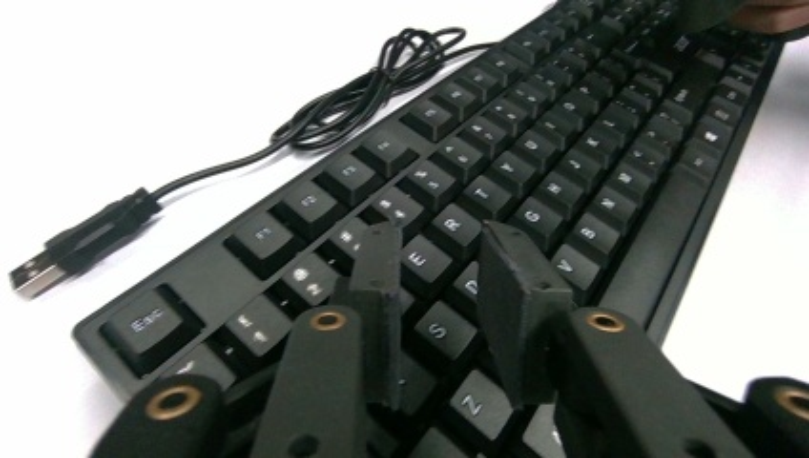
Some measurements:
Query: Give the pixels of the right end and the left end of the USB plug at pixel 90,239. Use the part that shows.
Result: 152,196 and 17,291
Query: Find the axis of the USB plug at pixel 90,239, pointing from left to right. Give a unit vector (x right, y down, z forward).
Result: (0.61, -0.66, 0.44)
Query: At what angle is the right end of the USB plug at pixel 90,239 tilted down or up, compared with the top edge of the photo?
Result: 35 degrees up
